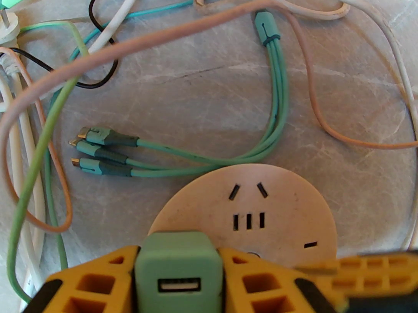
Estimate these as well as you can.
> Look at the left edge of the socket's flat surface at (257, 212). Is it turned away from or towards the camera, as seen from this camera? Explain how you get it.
Normal (right, down, forward): [0.09, -0.09, -0.99]
Result: Towards.
